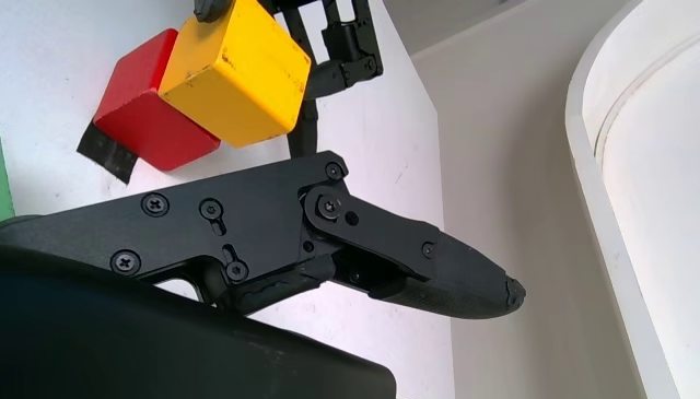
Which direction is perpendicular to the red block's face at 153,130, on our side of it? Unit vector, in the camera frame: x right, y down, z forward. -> (-0.04, 0.80, -0.59)
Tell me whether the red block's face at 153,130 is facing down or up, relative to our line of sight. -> down
